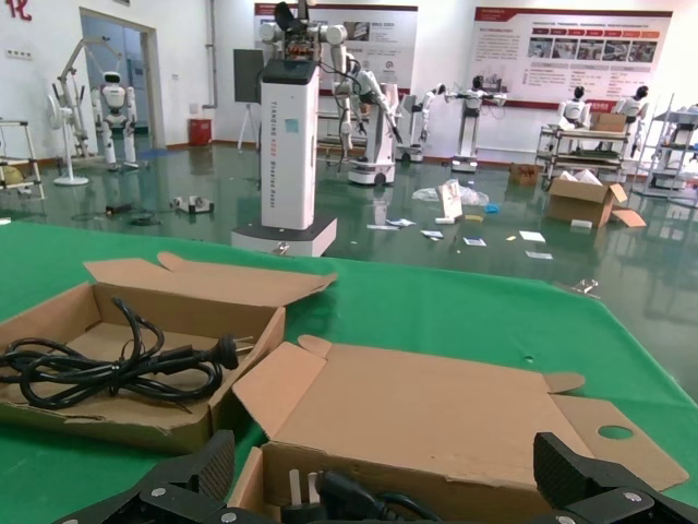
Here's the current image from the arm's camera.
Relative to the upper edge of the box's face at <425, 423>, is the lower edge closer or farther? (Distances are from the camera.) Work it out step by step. Normal (right, down, forward): [0.09, -0.99, -0.15]
Result: closer
